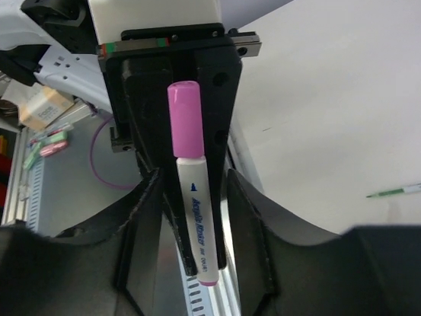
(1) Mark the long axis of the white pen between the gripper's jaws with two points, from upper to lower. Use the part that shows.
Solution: x=180, y=81 and x=209, y=286
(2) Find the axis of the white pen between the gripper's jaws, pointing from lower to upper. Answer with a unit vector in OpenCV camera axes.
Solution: [-0.08, -0.83, -0.55]
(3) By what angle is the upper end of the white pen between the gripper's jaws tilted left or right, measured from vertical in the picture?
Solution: 8 degrees left
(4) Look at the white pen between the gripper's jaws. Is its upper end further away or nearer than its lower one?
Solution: Nearer
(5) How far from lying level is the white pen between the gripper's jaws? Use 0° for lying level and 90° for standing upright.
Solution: 55 degrees
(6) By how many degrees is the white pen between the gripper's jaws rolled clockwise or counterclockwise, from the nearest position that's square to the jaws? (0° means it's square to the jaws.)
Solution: 6 degrees counterclockwise
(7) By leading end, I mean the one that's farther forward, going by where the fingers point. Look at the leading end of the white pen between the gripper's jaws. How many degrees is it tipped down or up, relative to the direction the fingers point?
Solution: 69 degrees up
